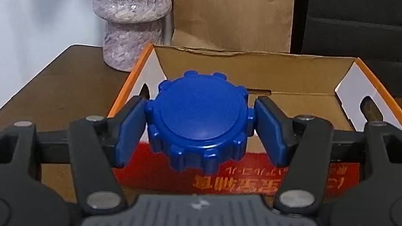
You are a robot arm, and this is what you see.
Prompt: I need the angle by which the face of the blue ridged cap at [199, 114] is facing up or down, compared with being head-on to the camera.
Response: Up by 37 deg.

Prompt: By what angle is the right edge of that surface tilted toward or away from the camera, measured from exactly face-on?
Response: Toward by 1 deg.

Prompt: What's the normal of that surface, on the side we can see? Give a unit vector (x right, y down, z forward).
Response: [-0.01, -0.61, -0.79]

